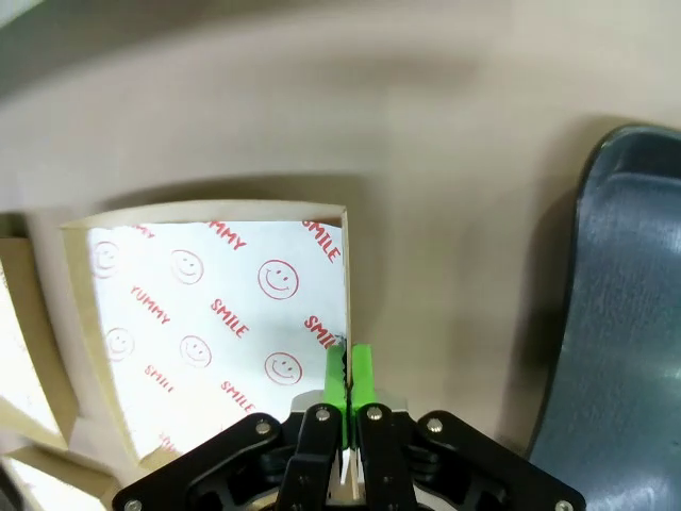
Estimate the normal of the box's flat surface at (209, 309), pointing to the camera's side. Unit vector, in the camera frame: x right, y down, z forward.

(-0.11, 0.24, -0.96)

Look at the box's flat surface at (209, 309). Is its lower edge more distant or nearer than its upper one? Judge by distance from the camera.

more distant

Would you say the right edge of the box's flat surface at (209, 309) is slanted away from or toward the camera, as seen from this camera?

toward

